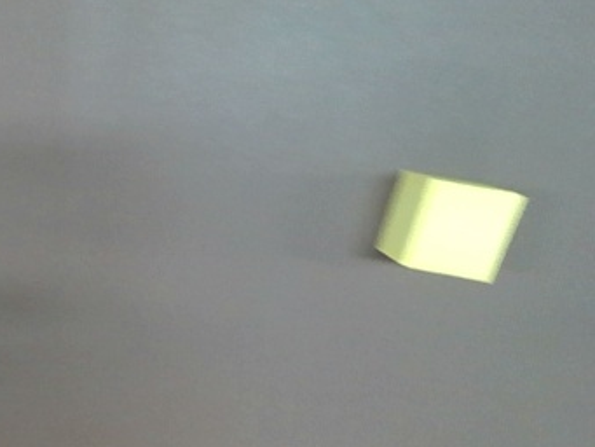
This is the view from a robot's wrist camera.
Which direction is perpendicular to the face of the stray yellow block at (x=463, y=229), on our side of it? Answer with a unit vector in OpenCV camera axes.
x=0.17, y=0.18, z=-0.97
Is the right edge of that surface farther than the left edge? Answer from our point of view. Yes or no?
yes
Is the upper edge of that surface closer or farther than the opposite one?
closer
